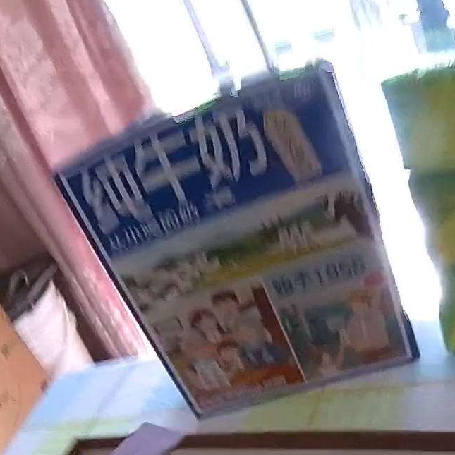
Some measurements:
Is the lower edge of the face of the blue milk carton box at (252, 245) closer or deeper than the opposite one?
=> deeper
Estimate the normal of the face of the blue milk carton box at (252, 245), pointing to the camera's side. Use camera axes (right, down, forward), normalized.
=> (-0.12, 0.36, -0.92)
